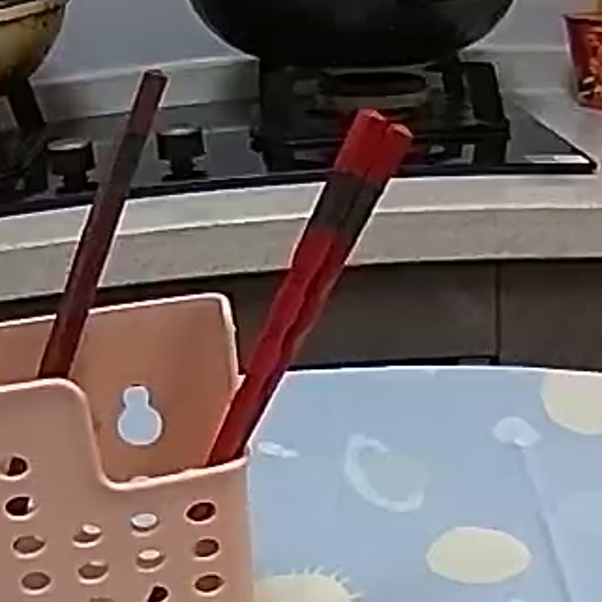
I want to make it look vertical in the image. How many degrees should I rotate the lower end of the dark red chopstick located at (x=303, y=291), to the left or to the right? turn it to the right by 26 deg
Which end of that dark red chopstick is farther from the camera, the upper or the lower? the lower end
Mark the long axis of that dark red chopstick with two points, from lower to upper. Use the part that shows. (x=218, y=469) and (x=389, y=116)
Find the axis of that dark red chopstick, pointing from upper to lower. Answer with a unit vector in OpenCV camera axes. [-0.42, 0.88, 0.21]
